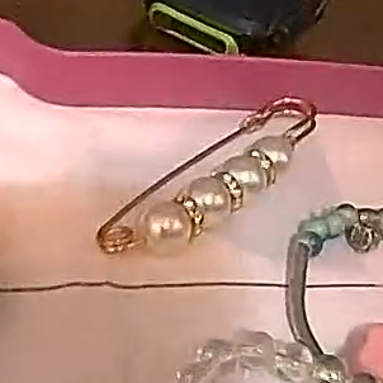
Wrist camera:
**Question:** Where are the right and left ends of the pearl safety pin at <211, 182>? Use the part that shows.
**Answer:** <315, 107> and <108, 259>

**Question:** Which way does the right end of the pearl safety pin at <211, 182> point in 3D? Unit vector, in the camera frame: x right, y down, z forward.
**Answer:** (0.64, -0.47, 0.61)

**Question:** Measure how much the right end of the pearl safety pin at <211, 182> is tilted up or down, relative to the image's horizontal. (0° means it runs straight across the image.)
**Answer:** Up by 36 degrees.

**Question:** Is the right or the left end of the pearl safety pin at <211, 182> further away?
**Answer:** Right.

